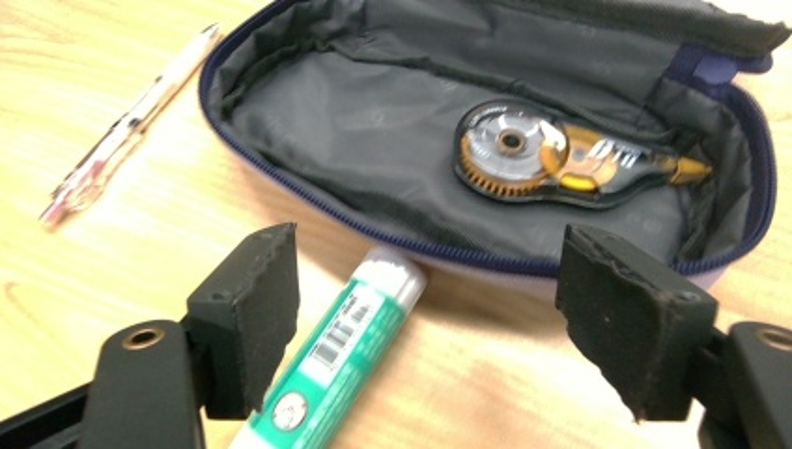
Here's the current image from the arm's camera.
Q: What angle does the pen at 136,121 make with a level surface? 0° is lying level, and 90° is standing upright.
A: 0°.
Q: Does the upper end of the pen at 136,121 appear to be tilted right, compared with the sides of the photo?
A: Yes.
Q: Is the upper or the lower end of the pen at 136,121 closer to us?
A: The lower end.
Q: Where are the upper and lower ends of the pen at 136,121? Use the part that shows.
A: 217,25 and 47,228
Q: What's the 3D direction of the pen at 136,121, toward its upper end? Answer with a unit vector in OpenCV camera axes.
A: x=0.33, y=-0.84, z=0.44
